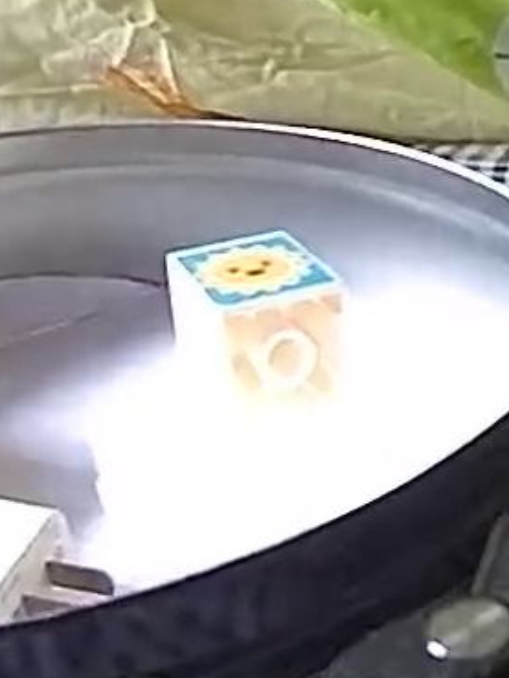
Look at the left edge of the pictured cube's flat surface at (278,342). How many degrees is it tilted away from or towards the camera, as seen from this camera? 19 degrees towards
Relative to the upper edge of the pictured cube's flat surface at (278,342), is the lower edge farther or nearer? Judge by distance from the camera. Farther
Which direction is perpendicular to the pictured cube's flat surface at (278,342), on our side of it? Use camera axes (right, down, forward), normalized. (0.28, 0.36, -0.89)
